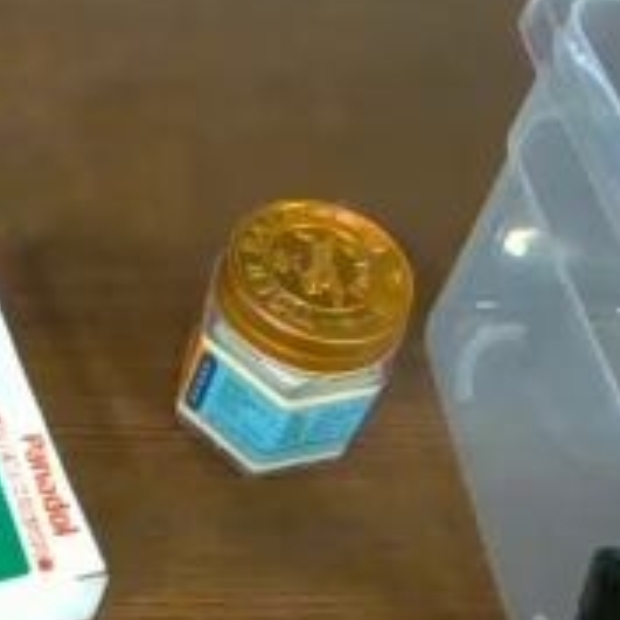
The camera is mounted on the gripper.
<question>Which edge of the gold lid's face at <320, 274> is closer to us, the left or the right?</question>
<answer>the left edge</answer>
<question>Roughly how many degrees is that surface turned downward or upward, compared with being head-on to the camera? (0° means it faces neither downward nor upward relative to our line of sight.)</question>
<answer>upward by 34 deg</answer>
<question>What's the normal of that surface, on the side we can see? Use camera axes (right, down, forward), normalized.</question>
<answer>x=0.25, y=-0.52, z=-0.82</answer>
